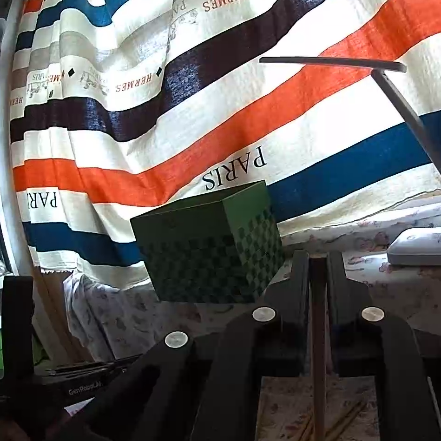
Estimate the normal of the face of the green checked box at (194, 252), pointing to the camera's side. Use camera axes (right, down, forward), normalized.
[-0.50, 0.30, -0.81]
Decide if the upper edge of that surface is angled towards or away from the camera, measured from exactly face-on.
Towards
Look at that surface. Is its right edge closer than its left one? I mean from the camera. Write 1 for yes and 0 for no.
1
